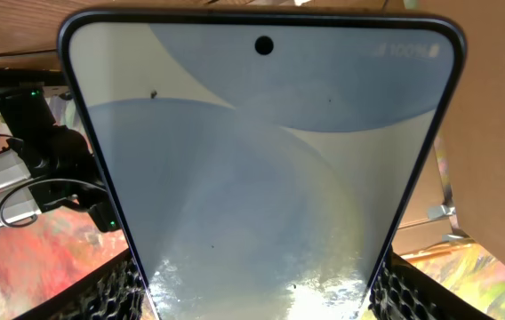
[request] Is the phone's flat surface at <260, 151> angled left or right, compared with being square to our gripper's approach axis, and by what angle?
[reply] 0°
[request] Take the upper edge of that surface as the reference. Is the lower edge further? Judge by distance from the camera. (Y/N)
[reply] Y
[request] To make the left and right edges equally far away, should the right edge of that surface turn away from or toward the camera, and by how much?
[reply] turn it away from the camera by 1°
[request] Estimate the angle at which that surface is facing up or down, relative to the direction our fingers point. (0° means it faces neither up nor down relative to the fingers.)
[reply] down by 5°
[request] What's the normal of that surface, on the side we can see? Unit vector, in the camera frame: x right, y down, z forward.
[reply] x=-0.04, y=0.52, z=-0.85
